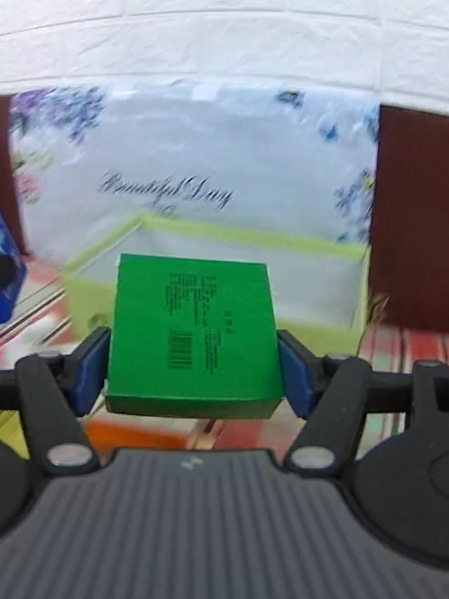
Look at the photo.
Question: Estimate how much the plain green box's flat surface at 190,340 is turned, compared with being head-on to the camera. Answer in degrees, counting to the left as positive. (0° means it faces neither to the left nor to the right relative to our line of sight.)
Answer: -5

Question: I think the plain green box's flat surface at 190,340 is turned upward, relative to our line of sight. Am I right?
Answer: yes

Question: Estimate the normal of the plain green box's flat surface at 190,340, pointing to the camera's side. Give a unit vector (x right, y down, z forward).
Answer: [0.14, -0.55, -0.82]

